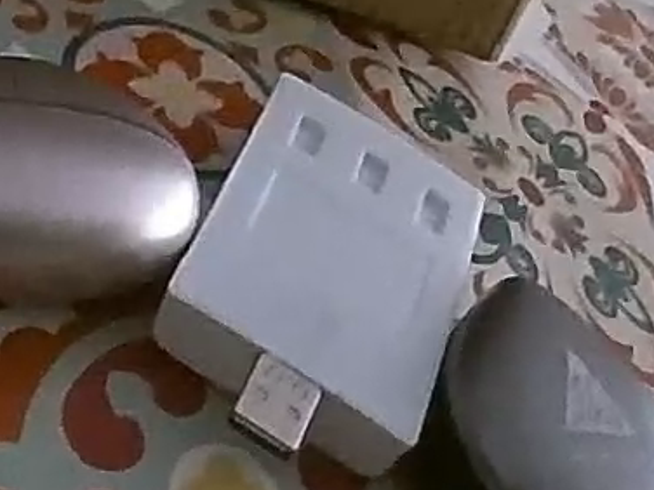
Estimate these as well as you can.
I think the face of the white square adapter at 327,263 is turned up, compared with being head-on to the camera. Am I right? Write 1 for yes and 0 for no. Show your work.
Normal (right, down, forward): [0.40, -0.63, -0.66]
Result: 1
